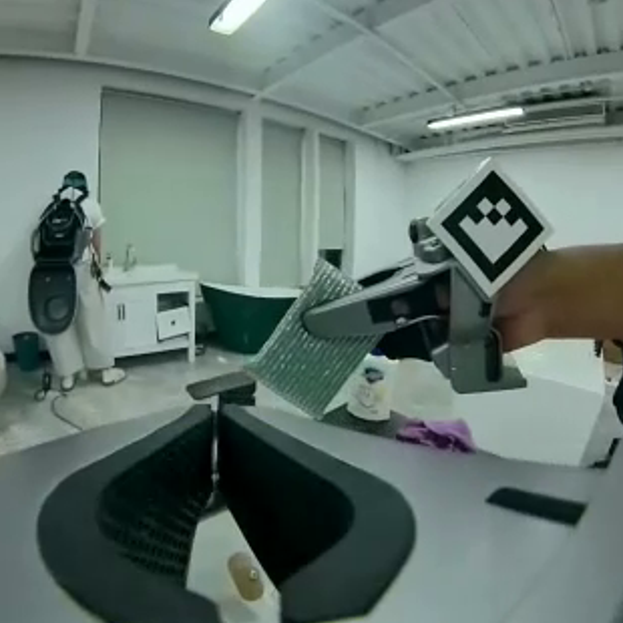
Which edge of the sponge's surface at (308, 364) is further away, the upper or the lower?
lower
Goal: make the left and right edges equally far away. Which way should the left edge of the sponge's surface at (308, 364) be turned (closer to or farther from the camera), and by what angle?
0°
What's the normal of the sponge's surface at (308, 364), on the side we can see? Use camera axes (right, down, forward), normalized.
x=0.02, y=0.21, z=-0.98
